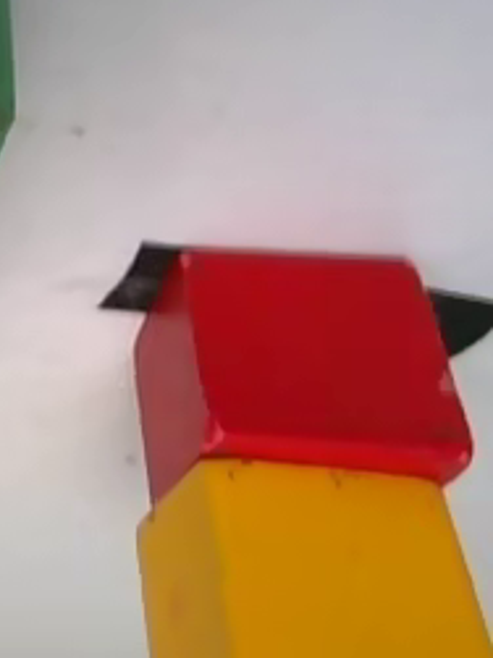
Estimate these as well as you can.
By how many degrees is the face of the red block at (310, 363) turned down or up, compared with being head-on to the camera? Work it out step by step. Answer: Normal (right, down, forward): (0.28, -0.53, -0.80)
Result: 32° up
